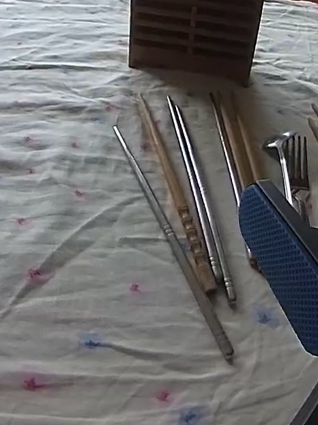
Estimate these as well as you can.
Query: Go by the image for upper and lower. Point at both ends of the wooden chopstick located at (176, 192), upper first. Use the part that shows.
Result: (137, 93) and (212, 292)
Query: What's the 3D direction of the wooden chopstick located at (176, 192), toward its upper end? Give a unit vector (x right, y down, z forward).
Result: [-0.22, -0.69, 0.68]
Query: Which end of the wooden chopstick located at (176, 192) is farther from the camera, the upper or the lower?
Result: upper
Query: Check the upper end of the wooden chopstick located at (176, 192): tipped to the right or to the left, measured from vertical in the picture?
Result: left
